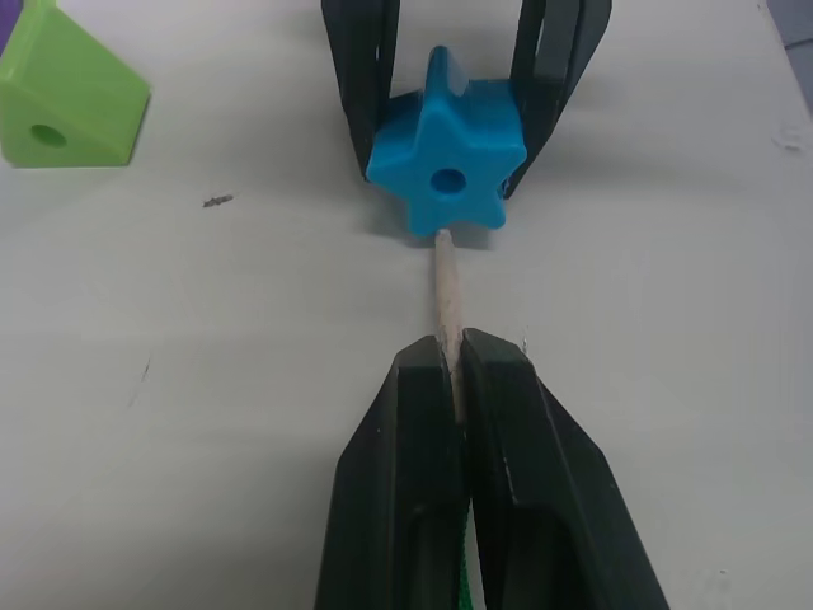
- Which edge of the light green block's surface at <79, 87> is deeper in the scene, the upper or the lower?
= Upper
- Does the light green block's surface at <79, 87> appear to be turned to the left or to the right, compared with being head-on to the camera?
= Right
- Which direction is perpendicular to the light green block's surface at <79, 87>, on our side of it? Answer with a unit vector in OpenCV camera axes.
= x=0.88, y=-0.21, z=-0.42
